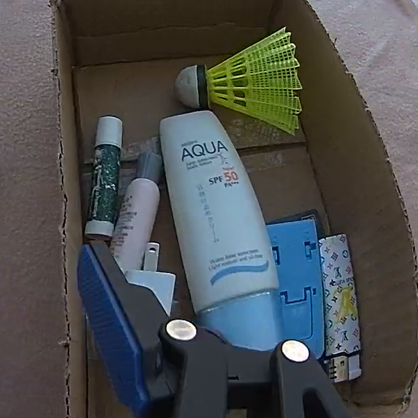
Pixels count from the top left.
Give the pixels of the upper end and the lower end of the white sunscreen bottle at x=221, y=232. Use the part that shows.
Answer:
x=180, y=111 and x=248, y=356
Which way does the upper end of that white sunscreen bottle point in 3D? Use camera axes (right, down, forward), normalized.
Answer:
x=-0.29, y=-0.87, z=0.41
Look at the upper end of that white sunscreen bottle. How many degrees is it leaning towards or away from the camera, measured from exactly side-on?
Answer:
23 degrees away from the camera
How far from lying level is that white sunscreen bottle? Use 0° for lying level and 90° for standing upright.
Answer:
6 degrees
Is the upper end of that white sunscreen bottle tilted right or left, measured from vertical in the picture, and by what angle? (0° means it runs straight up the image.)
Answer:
15 degrees left
